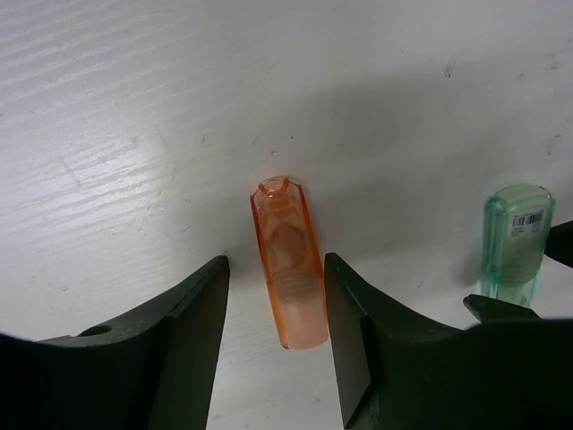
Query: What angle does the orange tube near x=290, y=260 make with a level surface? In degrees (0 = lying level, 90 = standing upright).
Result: 7 deg
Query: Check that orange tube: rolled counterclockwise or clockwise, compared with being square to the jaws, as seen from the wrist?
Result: counterclockwise
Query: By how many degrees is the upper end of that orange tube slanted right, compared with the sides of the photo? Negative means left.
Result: -12
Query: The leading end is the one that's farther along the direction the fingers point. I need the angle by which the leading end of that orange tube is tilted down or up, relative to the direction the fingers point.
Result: 62 deg up
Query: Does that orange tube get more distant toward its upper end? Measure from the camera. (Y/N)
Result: N
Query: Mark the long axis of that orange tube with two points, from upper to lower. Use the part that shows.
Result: x=273, y=177 and x=308, y=348
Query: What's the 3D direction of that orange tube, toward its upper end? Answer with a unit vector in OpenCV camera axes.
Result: x=-0.18, y=-0.92, z=-0.35
